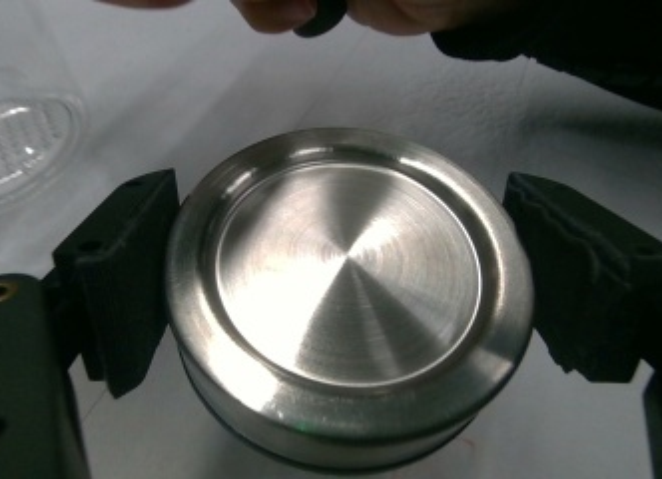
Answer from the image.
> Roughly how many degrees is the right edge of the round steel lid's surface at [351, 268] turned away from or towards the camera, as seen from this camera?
6° away.
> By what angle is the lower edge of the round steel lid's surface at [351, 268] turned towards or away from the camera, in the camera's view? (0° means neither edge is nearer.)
26° towards.
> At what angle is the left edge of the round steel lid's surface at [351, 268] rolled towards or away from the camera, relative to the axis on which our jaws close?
1° towards.
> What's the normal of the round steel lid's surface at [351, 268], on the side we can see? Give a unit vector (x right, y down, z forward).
(0.05, -0.49, -0.87)
